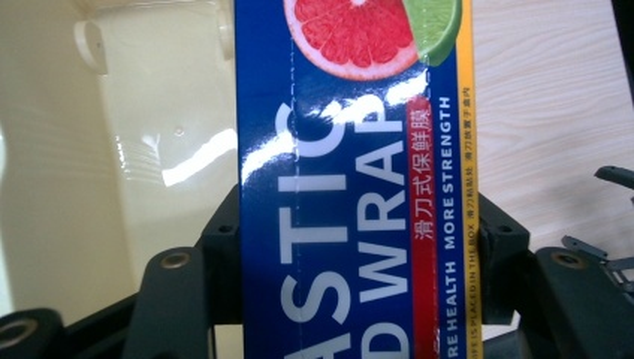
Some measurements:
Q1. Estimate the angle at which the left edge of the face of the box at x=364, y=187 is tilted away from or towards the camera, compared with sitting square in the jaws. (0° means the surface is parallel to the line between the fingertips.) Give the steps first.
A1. Normal (right, down, forward): [0.02, 0.01, -1.00]
Line between the fingertips: [1.00, 0.00, 0.00]
Result: 1° towards.

